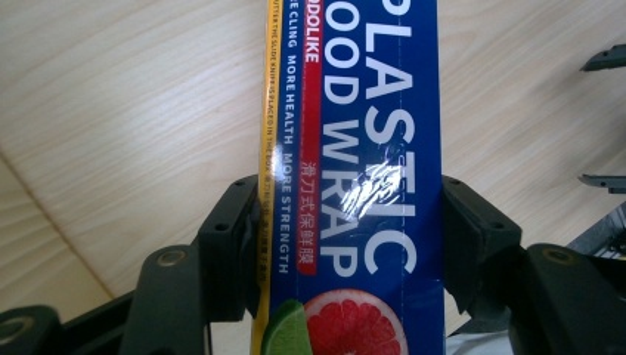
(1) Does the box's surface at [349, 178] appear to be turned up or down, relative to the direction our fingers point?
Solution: Up.
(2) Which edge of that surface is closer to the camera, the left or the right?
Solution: The left edge.
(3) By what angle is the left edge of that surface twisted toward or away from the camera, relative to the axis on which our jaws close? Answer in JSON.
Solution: {"direction": "toward", "degrees": 4}
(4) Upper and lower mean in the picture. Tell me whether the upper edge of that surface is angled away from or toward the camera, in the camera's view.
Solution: Away.
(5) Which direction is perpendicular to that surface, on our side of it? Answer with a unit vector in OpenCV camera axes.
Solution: [0.08, -0.18, -0.98]
